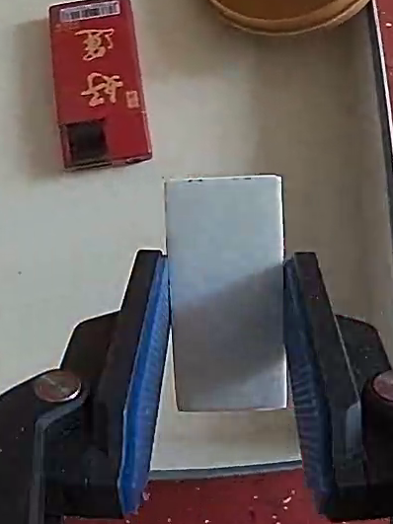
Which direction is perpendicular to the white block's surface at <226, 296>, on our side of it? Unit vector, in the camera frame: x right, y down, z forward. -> (-0.06, 0.20, -0.98)
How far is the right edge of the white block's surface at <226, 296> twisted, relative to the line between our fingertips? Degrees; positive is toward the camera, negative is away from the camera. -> 2
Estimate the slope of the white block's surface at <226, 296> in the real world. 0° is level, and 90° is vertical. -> 17°
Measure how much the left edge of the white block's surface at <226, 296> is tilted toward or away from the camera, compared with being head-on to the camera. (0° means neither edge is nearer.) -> away by 1°
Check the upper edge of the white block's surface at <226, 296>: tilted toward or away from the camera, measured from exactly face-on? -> toward
